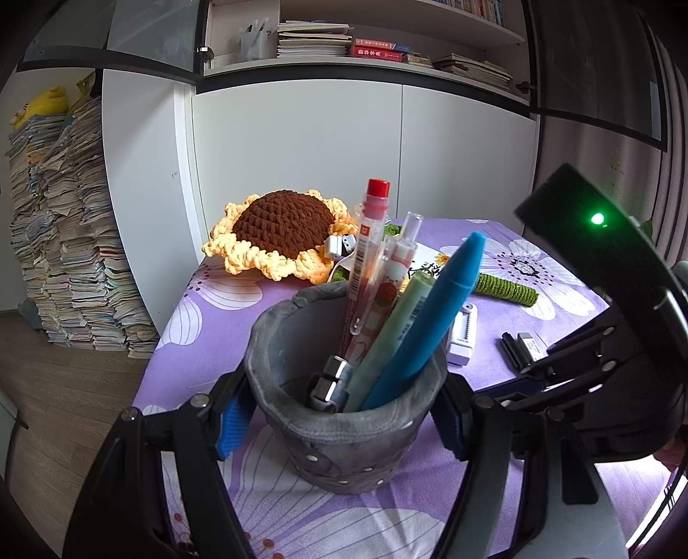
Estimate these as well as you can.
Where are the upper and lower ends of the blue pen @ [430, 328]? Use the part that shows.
[482, 234] and [369, 416]

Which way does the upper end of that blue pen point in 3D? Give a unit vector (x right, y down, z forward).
x=0.35, y=-0.85, z=-0.40

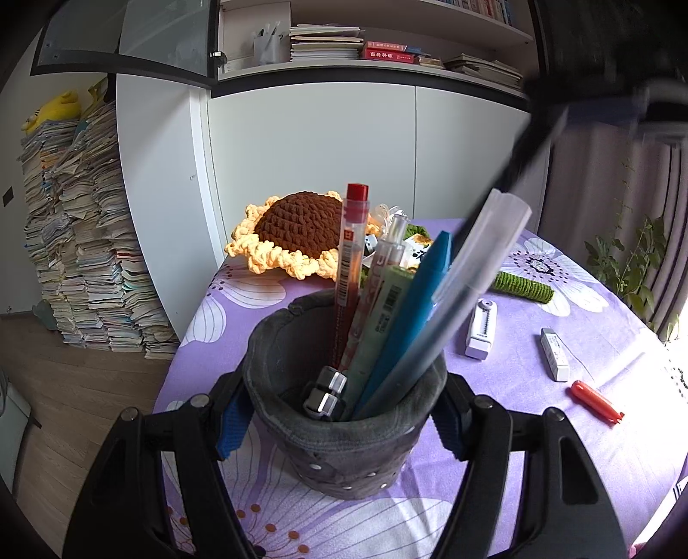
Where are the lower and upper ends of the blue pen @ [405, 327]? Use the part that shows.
[354, 418] and [449, 233]

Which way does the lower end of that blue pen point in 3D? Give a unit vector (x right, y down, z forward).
x=-0.37, y=0.90, z=0.24

